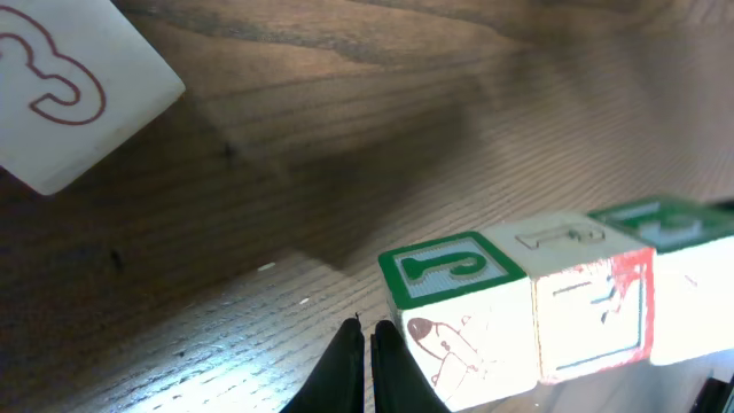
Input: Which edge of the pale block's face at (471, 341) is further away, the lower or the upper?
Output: The lower edge
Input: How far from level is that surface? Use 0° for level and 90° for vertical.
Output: 27 deg
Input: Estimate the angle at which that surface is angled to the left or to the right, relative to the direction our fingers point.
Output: 11 deg to the right
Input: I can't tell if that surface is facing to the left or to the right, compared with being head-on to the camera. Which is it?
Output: To the right
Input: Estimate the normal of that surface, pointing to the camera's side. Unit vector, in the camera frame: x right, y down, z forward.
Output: x=0.18, y=0.26, z=-0.95
